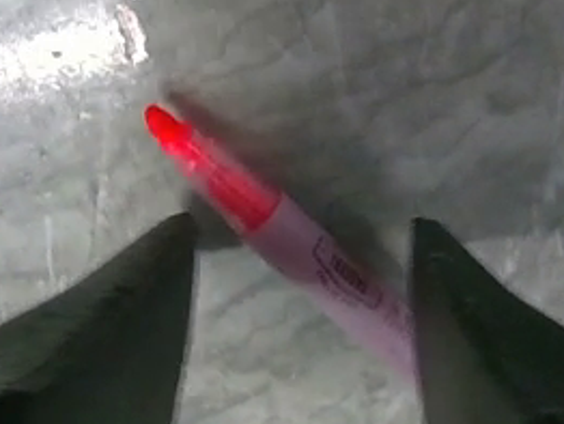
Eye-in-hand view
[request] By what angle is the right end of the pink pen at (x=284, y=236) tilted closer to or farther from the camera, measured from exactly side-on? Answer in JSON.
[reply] {"direction": "farther", "degrees": 27}
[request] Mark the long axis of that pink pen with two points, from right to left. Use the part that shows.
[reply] (x=426, y=363) and (x=145, y=110)
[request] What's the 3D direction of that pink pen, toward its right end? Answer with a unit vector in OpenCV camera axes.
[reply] x=0.67, y=0.61, z=0.42
